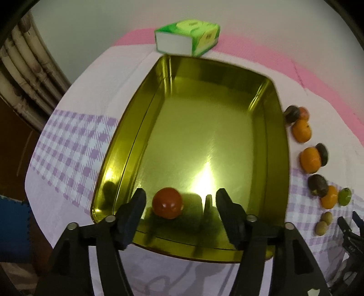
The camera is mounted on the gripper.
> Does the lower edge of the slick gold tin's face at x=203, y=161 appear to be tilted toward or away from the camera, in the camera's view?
toward
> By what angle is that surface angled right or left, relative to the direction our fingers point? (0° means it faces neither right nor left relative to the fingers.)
left by 1°
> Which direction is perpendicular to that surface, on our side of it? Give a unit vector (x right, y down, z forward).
x=0.00, y=-0.39, z=-0.92
